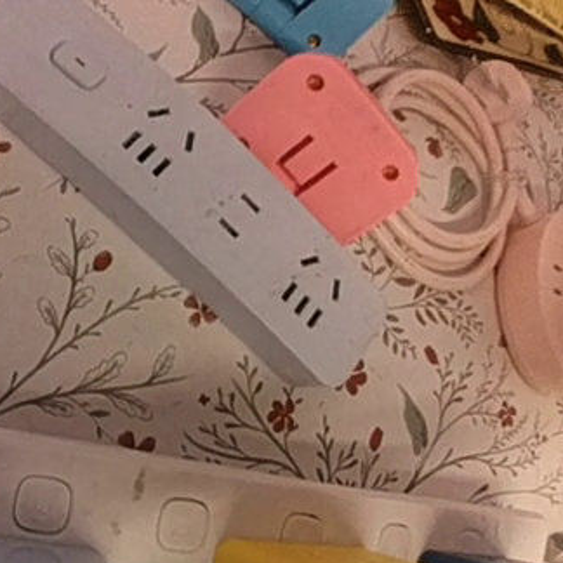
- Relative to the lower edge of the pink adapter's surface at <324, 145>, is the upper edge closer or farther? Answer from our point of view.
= Closer
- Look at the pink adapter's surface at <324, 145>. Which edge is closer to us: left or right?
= Right
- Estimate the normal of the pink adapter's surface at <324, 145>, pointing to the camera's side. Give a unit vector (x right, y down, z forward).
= (-0.22, 0.44, -0.87)
